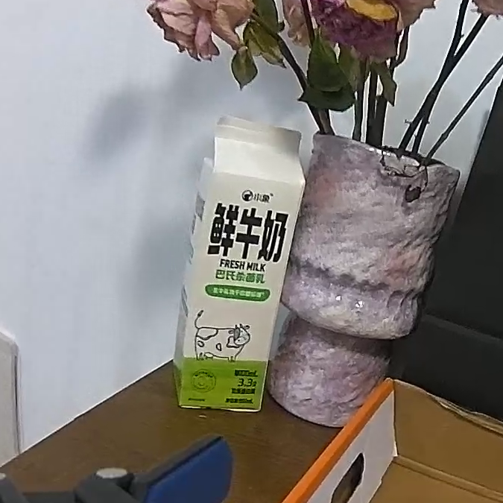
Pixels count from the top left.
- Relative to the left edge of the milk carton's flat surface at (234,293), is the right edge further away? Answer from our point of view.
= yes
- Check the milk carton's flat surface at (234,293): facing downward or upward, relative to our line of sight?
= downward
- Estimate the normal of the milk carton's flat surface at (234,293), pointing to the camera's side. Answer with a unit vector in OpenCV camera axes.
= (0.17, 0.27, -0.95)
